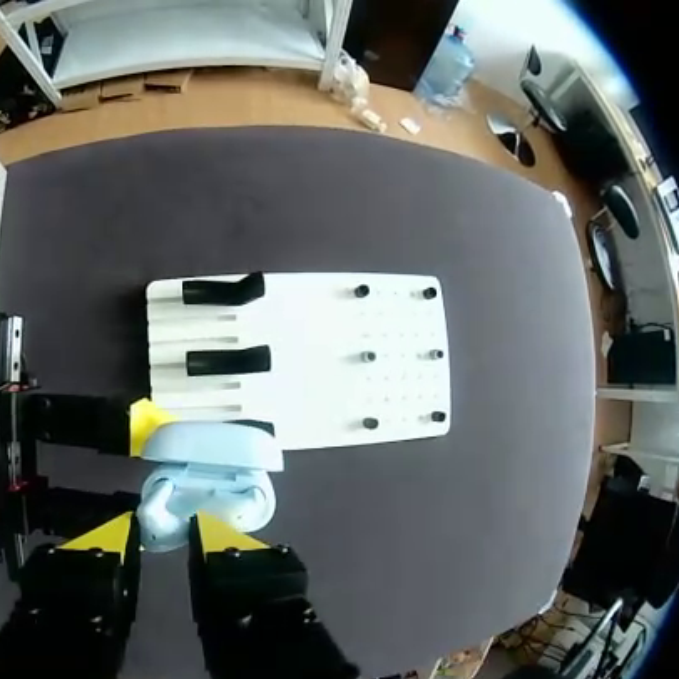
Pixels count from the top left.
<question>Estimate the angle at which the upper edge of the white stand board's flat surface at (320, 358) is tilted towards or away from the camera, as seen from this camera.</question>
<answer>Away by 4 degrees.</answer>
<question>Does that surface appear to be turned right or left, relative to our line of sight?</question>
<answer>Right.</answer>
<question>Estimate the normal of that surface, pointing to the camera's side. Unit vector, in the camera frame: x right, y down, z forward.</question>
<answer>(0.32, -0.12, -0.94)</answer>
